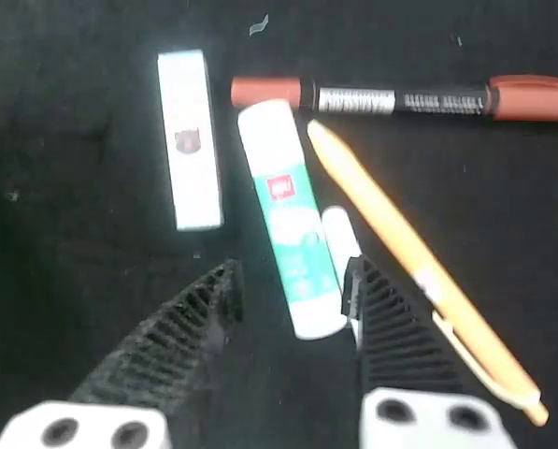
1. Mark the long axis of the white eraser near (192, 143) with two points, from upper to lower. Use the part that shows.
(180, 50) and (202, 229)
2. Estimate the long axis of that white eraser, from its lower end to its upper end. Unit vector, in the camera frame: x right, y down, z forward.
[-0.12, -0.99, 0.00]
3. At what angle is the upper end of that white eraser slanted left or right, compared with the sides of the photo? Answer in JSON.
{"direction": "left", "degrees": 7}
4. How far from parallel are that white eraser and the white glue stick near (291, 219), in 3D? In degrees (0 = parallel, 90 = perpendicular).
8°
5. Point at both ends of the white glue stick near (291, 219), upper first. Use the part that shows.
(260, 102) and (322, 337)
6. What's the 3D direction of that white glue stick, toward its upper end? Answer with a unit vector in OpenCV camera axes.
[-0.26, -0.97, -0.01]
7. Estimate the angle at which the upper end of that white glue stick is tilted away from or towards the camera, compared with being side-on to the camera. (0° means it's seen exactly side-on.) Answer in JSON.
{"direction": "none", "degrees": 0}
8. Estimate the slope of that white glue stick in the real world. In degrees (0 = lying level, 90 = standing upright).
3°
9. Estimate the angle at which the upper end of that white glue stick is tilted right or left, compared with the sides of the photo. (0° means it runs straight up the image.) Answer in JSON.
{"direction": "left", "degrees": 15}
